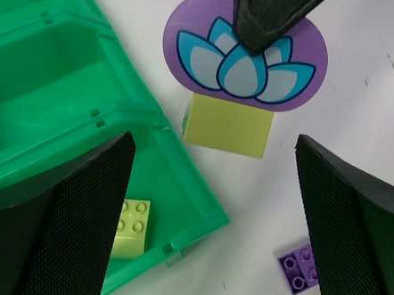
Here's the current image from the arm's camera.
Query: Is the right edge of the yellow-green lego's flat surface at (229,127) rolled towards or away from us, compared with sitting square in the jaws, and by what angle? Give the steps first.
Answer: Normal (right, down, forward): x=-0.02, y=0.27, z=-0.96
Line between the fingertips: x=1.00, y=0.02, z=-0.09
Result: Away by 4°
